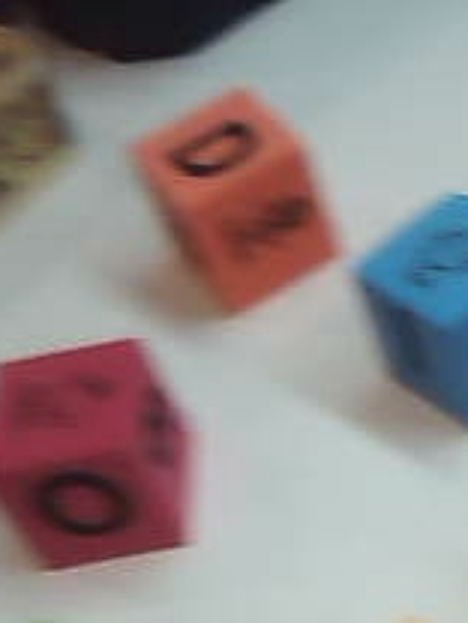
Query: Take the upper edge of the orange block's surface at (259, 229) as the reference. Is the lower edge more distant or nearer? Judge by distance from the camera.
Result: more distant
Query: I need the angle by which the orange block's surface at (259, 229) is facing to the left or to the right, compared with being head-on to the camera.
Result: 30° right
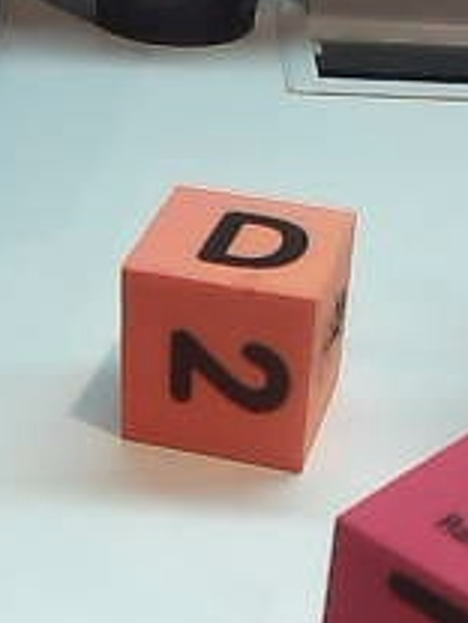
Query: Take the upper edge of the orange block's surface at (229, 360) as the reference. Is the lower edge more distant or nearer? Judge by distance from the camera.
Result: more distant
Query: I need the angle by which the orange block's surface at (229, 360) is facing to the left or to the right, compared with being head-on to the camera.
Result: 17° left
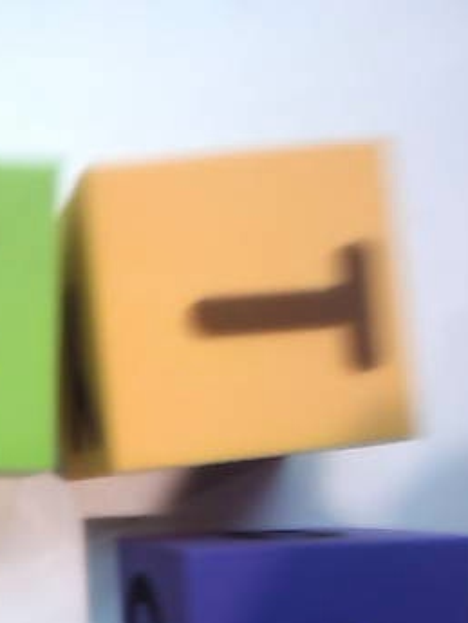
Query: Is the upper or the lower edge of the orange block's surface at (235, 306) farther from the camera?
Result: upper
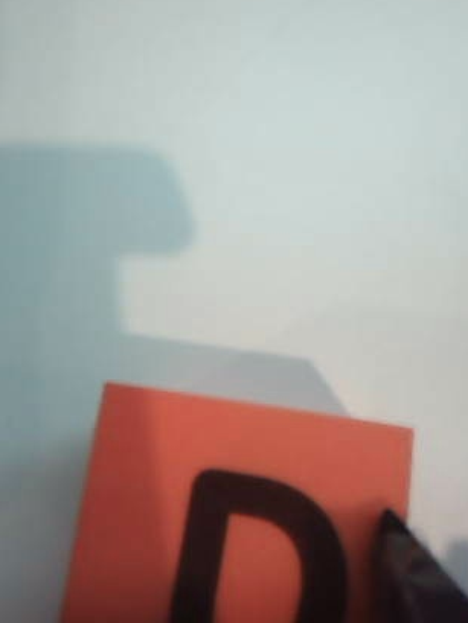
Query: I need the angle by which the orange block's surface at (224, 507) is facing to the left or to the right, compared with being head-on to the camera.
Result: 2° left
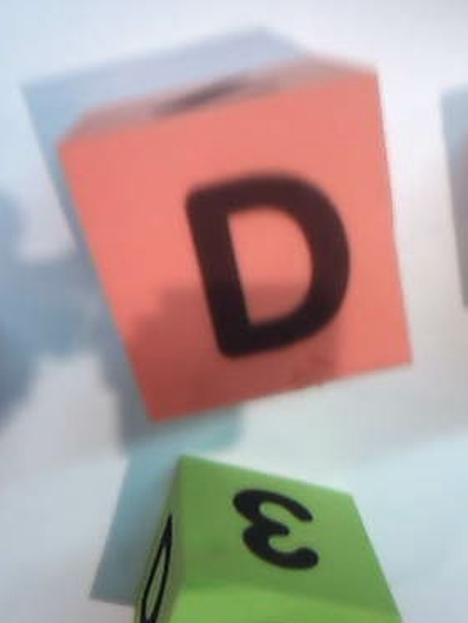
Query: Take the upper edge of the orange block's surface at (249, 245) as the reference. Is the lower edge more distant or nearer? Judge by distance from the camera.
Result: more distant
